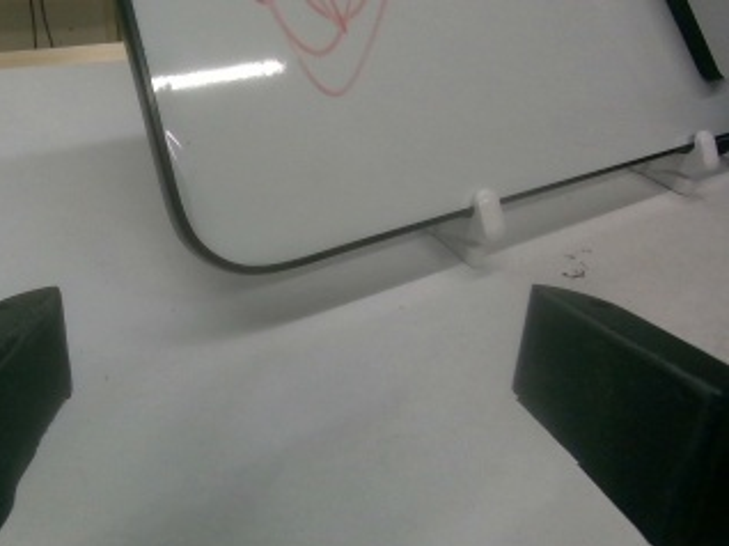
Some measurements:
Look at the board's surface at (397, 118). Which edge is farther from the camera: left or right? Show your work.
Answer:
Normal (right, down, forward): [0.58, 0.02, -0.81]
Result: right
